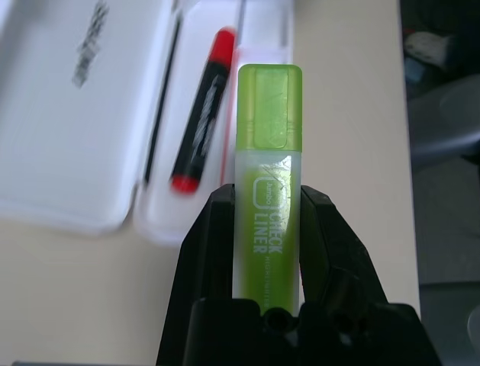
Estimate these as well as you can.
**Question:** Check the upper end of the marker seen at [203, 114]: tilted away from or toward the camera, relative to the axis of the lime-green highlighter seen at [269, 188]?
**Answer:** Away from the camera

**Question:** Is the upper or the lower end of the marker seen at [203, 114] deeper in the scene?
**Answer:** The upper end

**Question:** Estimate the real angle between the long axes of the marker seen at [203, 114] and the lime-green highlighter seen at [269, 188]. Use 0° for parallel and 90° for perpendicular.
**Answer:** 13 degrees

